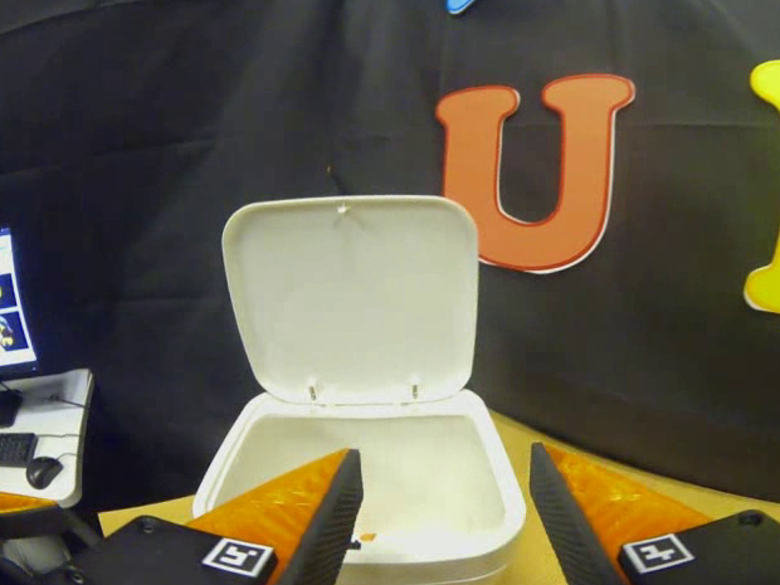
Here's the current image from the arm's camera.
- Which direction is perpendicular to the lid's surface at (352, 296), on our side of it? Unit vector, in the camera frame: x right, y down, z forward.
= x=0.02, y=0.38, z=-0.93
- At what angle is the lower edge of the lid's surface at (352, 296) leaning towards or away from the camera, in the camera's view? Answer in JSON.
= {"direction": "away", "degrees": 23}
